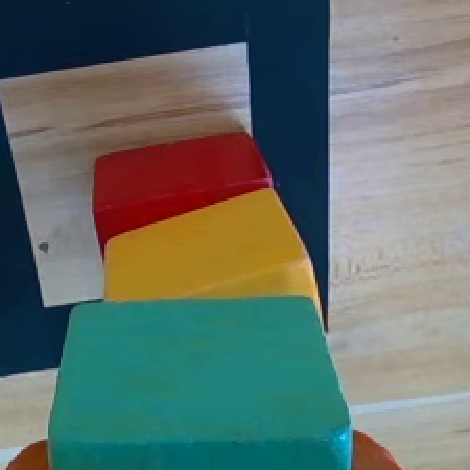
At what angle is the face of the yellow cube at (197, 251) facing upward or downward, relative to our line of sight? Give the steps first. Normal (right, down, forward): x=-0.20, y=-0.86, z=-0.47
Result: 61° up
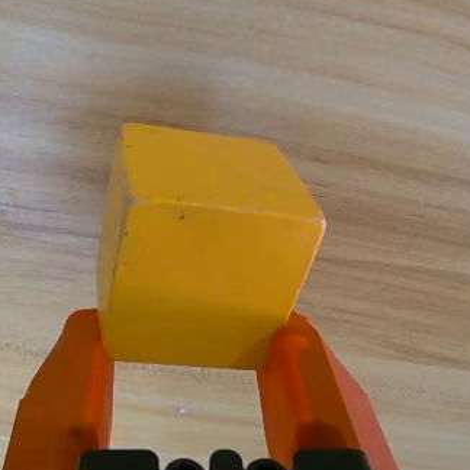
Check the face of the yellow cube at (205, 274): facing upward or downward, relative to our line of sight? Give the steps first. Normal (right, down, forward): x=0.15, y=0.53, z=-0.83
Result: Down
